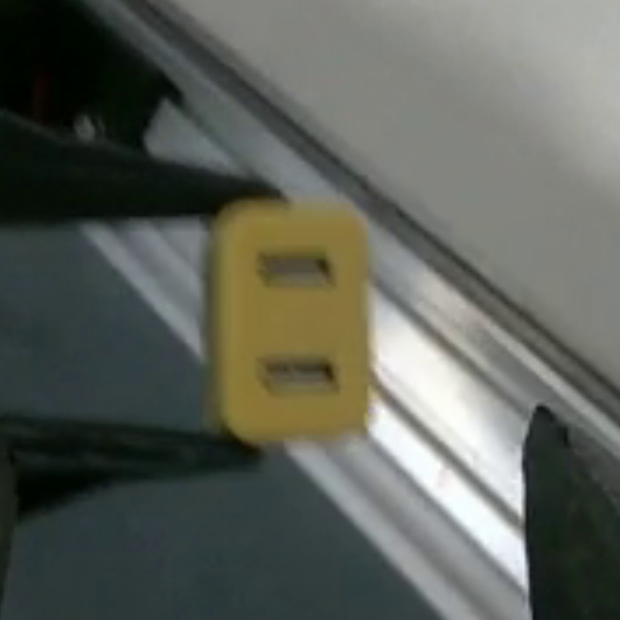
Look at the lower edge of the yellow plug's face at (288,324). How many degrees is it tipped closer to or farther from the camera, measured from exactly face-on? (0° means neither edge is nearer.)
5° closer
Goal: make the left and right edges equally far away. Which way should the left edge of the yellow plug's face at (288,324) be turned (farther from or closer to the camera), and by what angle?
turn it 6° farther from the camera
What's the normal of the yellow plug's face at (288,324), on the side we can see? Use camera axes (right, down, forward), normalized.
(0.11, -0.11, -0.99)
